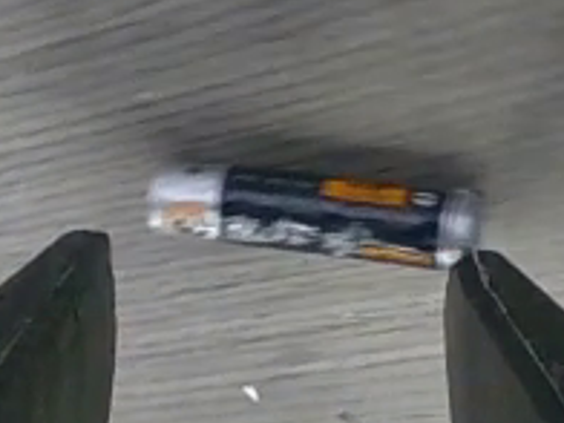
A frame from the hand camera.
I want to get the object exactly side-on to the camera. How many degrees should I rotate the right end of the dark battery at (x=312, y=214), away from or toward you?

Turn it away from me by 9°

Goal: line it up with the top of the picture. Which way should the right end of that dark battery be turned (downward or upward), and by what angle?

Turn it upward by 7°

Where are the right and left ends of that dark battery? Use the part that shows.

(x=479, y=234) and (x=146, y=195)

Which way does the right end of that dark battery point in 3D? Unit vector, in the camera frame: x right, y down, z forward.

(0.98, 0.11, -0.18)

